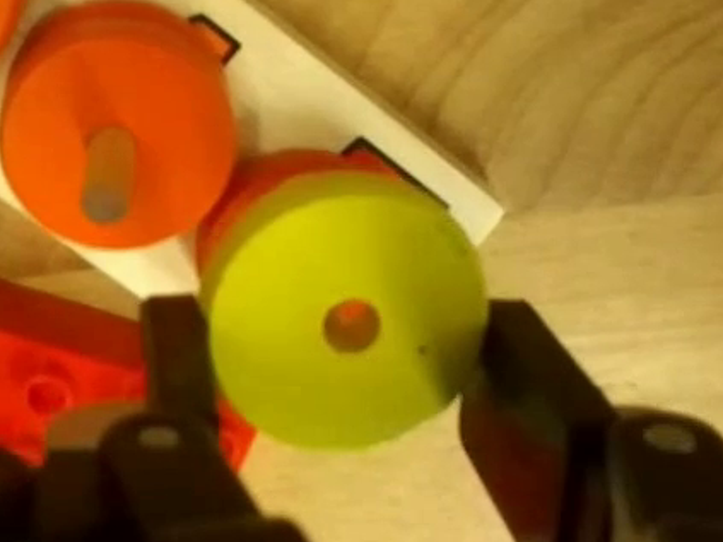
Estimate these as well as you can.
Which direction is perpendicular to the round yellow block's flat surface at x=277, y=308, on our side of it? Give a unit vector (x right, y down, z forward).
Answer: (0.19, 0.31, -0.93)
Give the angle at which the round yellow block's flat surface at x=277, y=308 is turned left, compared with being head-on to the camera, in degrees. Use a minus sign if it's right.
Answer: -8
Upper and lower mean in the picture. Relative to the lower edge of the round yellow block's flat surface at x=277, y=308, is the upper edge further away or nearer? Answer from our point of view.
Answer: Nearer
